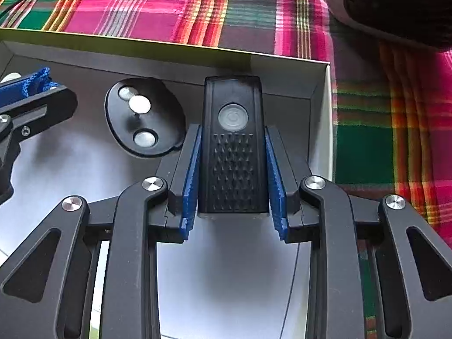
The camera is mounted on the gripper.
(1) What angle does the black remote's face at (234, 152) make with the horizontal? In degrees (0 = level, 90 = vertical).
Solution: 1°
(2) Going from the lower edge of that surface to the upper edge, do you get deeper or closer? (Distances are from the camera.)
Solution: deeper
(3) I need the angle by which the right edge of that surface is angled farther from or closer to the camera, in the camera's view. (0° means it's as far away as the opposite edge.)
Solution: 0°
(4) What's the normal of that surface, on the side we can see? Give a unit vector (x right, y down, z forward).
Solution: (-0.03, -0.21, -0.98)
